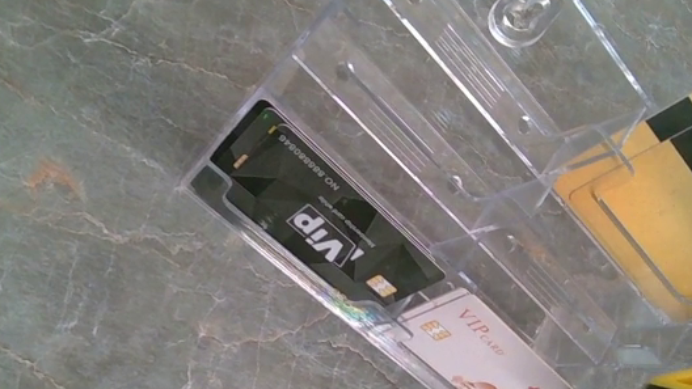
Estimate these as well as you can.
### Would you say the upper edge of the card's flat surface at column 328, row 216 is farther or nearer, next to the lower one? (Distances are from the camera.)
nearer

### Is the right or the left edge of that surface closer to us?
right

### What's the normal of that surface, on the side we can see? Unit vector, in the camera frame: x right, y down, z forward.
(-0.23, 0.60, -0.77)

